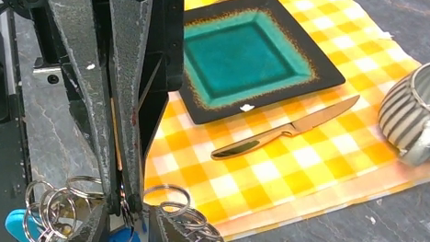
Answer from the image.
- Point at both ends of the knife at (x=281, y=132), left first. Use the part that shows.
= (x=212, y=158) and (x=361, y=101)
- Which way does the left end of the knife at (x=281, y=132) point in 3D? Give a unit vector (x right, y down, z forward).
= x=-0.88, y=0.31, z=-0.37
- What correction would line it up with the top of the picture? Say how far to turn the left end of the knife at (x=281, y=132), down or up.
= turn it up by 21 degrees
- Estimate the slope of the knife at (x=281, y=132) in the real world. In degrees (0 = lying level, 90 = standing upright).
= 0 degrees
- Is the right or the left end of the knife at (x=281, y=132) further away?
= right
